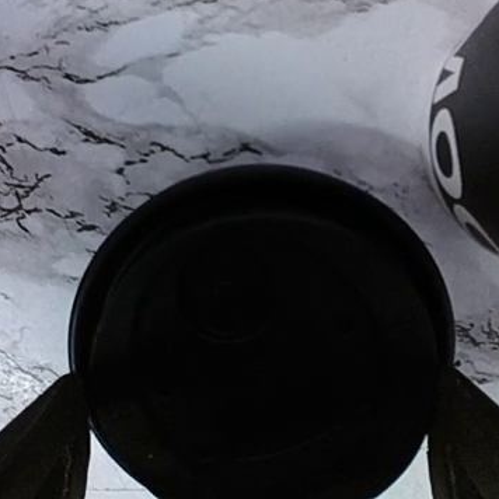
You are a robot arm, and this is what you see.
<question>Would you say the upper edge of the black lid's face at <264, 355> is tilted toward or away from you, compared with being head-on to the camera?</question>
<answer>Toward</answer>
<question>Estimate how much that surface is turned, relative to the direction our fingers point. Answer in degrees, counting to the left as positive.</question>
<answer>1</answer>
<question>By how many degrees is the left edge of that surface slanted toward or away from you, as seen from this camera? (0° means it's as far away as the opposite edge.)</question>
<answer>0°</answer>
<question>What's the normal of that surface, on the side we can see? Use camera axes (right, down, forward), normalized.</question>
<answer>(-0.03, 0.07, -1.00)</answer>
